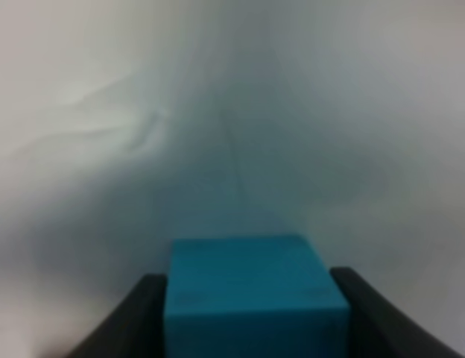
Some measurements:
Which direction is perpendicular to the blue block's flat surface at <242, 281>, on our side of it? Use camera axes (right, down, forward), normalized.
(-0.02, -0.96, -0.28)
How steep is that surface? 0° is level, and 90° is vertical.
88 degrees
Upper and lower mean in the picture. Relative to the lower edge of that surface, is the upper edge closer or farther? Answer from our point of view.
Farther
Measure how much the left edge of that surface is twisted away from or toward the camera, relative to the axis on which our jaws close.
Away from the camera by 2 degrees
